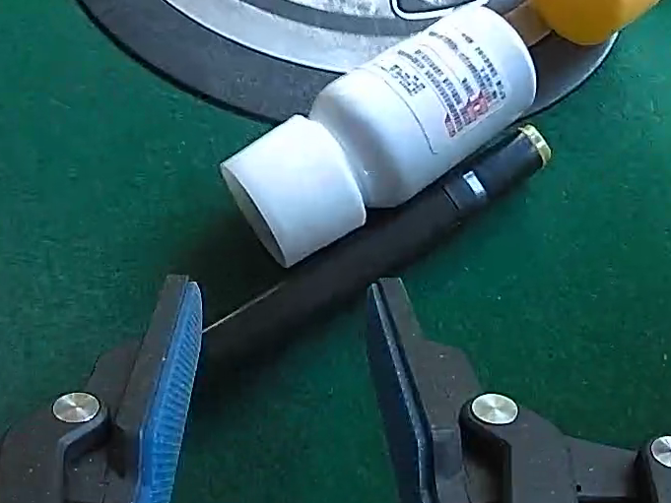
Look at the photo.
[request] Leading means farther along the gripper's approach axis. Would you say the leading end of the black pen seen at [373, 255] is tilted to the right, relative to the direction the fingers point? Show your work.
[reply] Ends: right [544, 138]; left [196, 362]
Axis, left to right (right, down, forward): x=0.83, y=-0.52, z=0.21
Fingers: x=-0.10, y=-0.41, z=0.90
Result: yep
